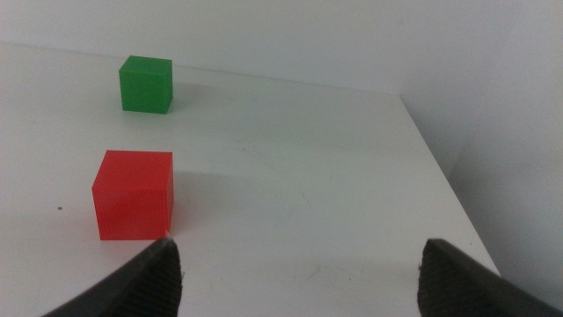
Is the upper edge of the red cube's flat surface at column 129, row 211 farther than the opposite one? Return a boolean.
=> false
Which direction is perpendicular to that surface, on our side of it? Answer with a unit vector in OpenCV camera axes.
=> [0.17, 0.57, -0.80]
